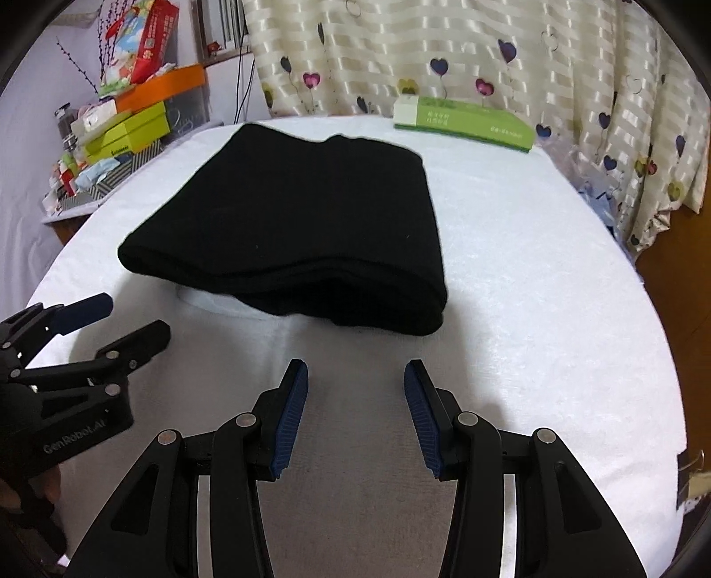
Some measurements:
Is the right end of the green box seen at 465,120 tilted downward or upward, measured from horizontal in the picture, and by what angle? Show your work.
Ends: right 534,138; left 394,110
Result: 11° down.
